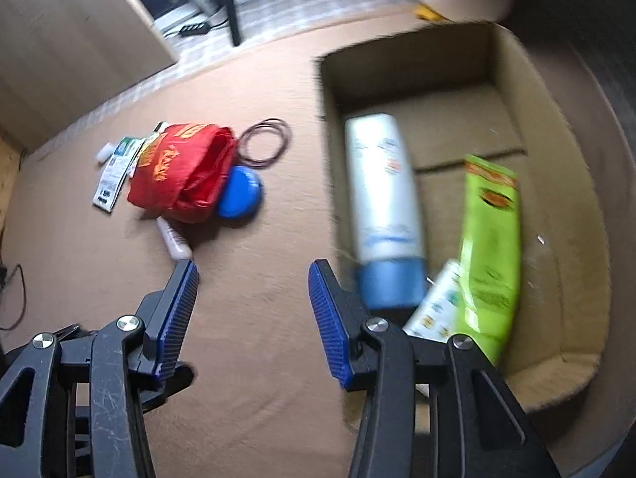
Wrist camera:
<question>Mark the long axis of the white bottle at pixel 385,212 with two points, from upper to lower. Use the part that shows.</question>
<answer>369,114 and 392,310</answer>
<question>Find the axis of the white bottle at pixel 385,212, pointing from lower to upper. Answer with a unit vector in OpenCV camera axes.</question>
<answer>x=-0.02, y=-0.96, z=0.28</answer>
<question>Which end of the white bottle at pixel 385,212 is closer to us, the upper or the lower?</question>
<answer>the lower end</answer>
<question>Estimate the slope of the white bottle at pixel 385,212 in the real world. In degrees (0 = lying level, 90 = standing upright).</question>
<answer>2 degrees</answer>
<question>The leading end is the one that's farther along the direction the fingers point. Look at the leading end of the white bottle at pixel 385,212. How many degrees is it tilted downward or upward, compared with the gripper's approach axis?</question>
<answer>50 degrees upward</answer>
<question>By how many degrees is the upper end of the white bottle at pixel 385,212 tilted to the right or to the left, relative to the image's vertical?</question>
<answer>7 degrees to the left</answer>
